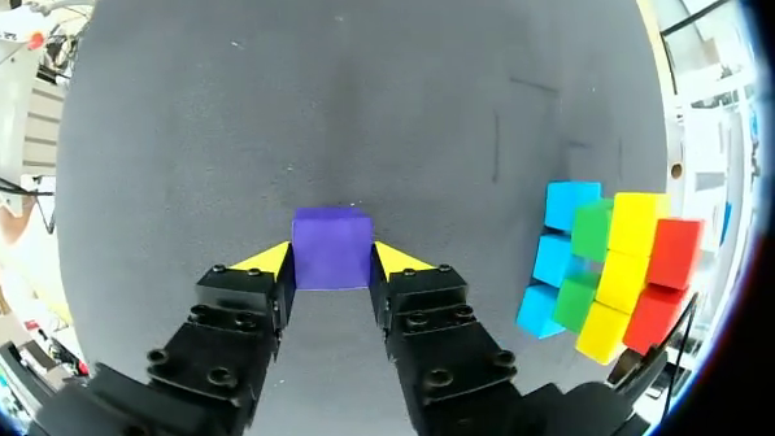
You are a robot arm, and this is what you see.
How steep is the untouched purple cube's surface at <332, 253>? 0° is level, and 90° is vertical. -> 1 deg
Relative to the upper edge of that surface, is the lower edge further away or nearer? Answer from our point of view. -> further away
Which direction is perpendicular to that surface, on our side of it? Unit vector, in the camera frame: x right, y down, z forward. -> (0.20, 0.19, -0.96)
